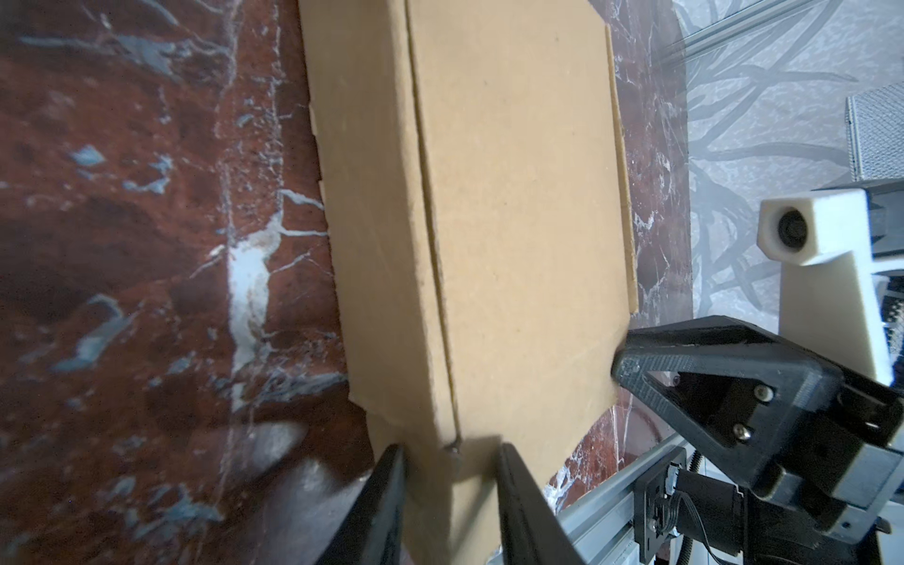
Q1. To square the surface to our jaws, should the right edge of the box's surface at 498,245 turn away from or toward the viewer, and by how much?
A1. Turn it 44° toward the viewer

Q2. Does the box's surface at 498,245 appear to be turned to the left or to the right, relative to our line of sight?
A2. Right

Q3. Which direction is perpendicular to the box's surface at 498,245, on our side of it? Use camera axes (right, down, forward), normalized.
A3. (0.71, 0.00, -0.70)

